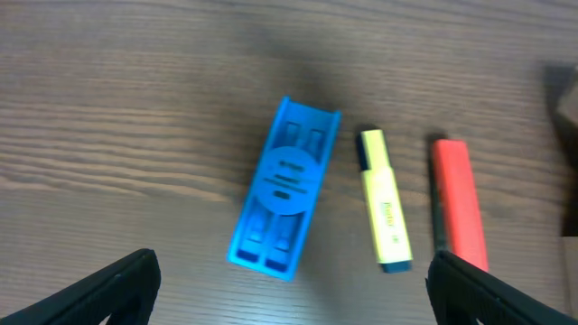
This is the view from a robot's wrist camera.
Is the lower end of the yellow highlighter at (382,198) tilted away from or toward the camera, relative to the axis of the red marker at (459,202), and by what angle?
away by 12°
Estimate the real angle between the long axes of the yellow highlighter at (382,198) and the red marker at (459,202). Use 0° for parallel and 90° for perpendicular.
13°
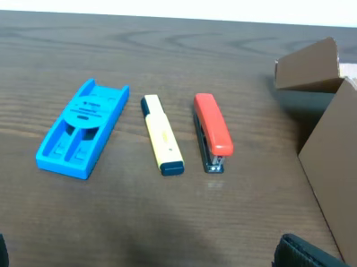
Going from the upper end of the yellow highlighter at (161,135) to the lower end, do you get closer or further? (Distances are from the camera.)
closer
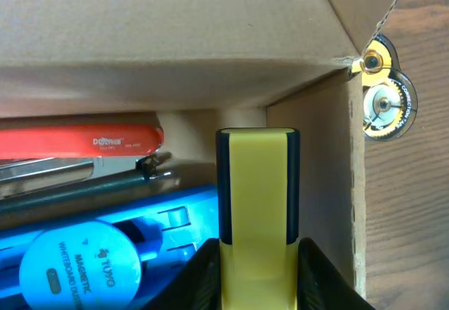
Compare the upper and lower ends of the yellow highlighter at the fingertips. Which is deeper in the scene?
lower
